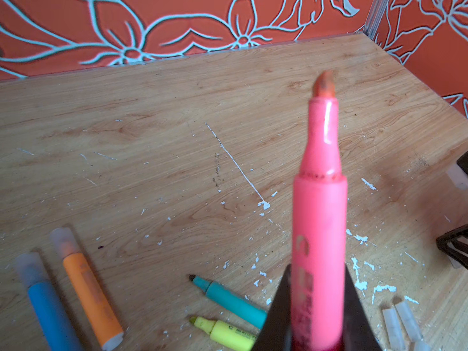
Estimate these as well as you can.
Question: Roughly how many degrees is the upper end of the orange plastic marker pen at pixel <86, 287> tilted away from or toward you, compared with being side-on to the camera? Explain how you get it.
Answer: Ends: upper <58, 228>; lower <115, 347>
Axis, lower to upper (right, down, forward): x=-0.59, y=-0.66, z=0.47
Result: away from me by 27°

